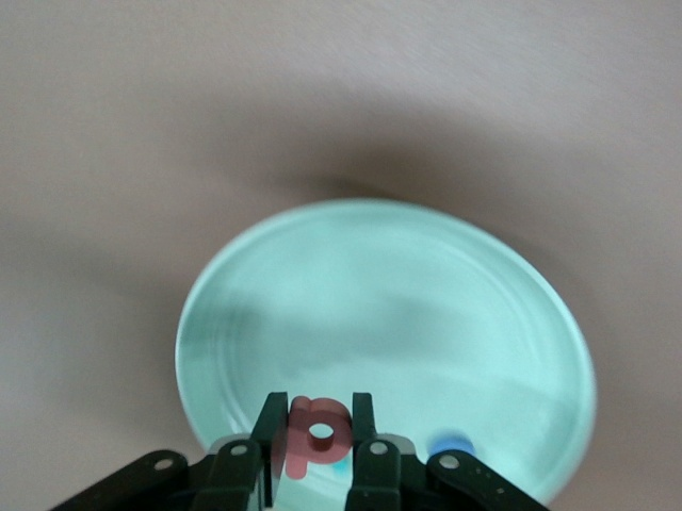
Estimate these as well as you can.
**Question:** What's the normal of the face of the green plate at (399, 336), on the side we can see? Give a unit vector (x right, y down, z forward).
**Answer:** x=-0.17, y=0.35, z=-0.92

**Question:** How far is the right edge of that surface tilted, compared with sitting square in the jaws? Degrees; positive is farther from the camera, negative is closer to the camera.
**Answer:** -10

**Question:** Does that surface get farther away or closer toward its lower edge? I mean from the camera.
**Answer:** Farther away

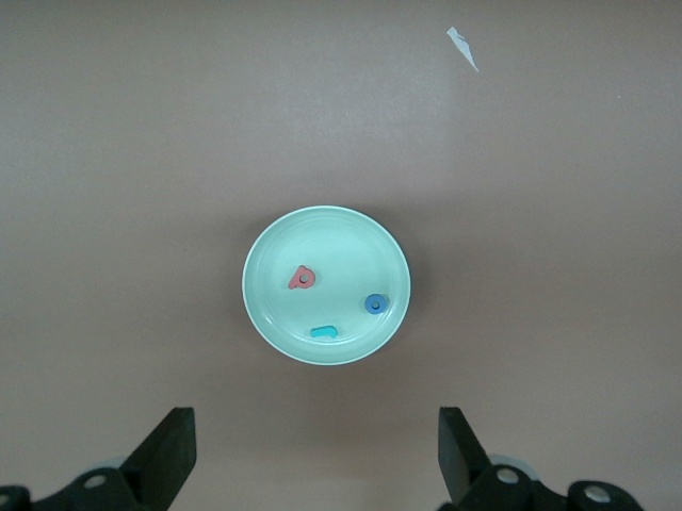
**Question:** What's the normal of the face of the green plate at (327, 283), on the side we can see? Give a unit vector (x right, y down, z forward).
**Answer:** x=-0.01, y=0.24, z=-0.97

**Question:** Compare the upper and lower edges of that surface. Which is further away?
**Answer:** Lower

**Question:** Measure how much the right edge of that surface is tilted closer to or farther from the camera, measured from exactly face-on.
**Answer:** Closer by 2 deg

